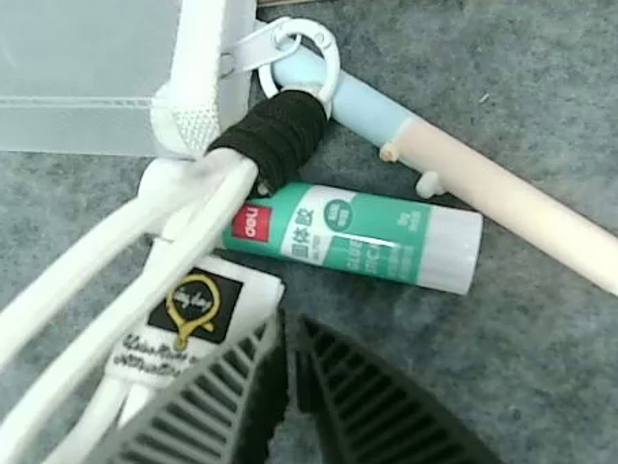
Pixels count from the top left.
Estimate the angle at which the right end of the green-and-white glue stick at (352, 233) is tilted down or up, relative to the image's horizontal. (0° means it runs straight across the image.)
9 deg down
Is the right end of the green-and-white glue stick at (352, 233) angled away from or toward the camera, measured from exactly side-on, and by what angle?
8 deg toward
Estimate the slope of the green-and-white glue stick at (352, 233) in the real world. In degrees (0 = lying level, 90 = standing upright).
2 deg
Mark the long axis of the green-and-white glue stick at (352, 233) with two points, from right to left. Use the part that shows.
(477, 253) and (225, 213)
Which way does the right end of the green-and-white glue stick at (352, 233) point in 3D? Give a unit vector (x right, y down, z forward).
(0.97, 0.15, -0.21)
